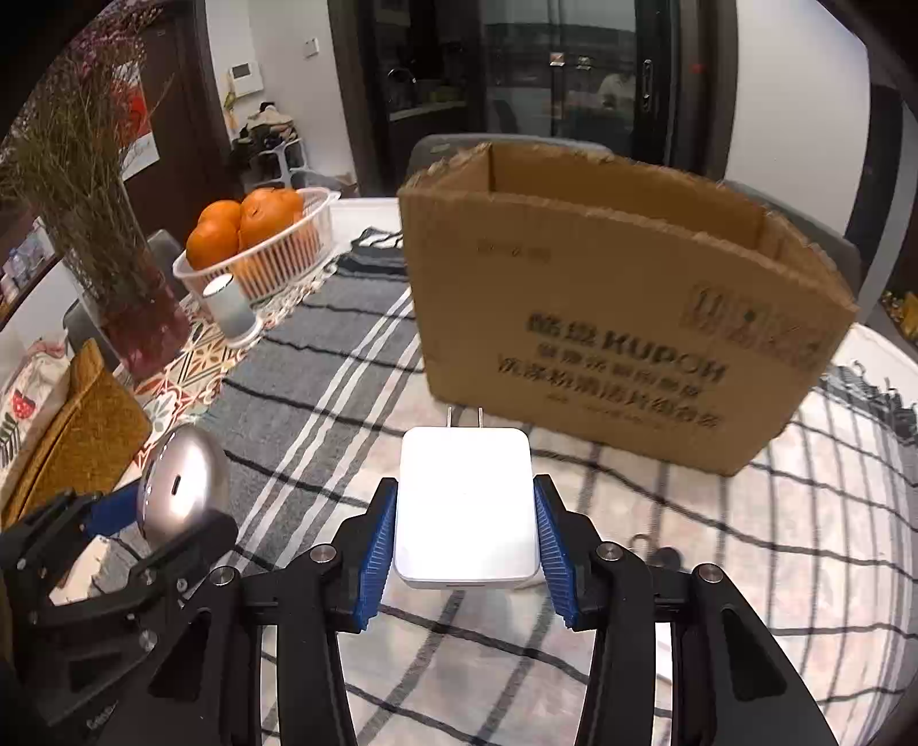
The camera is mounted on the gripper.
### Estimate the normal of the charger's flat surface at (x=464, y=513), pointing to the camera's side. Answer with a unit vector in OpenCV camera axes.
x=0.00, y=-0.61, z=-0.79

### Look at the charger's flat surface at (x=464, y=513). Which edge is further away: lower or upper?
Upper

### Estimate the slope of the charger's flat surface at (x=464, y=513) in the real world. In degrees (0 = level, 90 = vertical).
7°

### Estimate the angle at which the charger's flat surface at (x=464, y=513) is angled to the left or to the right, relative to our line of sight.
0°

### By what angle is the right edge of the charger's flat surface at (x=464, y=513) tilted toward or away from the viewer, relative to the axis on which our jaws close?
0°

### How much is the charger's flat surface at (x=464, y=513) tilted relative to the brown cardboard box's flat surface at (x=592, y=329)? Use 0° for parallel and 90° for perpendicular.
87°

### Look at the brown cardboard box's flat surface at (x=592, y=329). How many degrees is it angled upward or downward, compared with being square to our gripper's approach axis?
Down by 38°

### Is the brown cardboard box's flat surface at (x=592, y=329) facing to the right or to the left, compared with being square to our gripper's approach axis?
Left

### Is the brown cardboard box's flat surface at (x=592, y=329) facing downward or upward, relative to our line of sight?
Down

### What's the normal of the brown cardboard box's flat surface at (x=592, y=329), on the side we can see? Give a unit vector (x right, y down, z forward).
x=-0.39, y=0.70, z=-0.60

